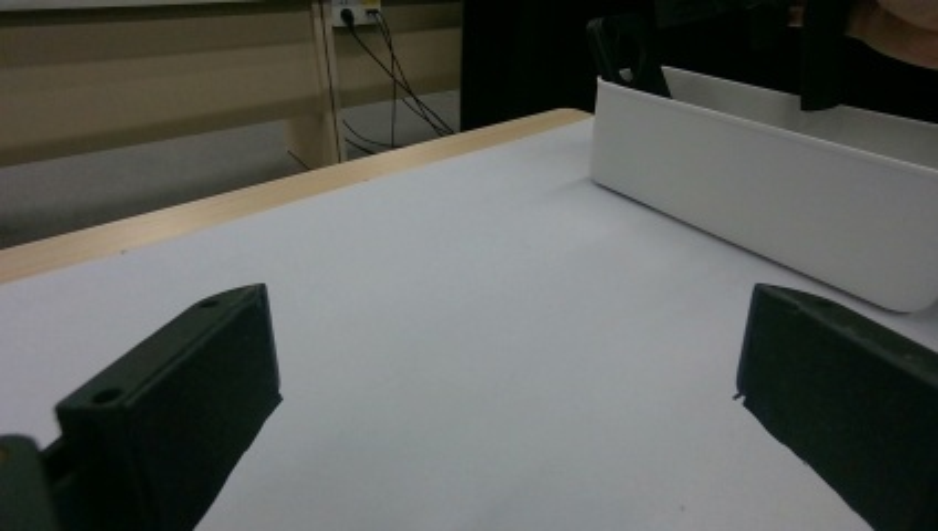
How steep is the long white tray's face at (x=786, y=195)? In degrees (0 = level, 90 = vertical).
87°
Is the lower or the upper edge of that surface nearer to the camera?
upper
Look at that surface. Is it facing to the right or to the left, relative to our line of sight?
left
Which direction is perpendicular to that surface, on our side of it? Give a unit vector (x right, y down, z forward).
(-0.76, 0.40, -0.52)
